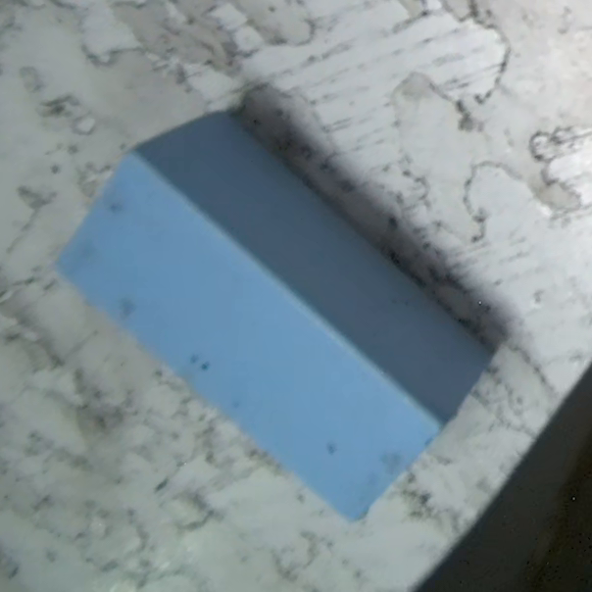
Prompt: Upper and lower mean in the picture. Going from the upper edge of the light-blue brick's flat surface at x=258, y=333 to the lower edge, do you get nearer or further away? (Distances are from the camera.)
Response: Further away.

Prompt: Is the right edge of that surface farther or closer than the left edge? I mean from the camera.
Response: Closer.

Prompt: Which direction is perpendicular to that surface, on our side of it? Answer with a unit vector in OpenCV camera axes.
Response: [-0.62, 0.53, -0.58]

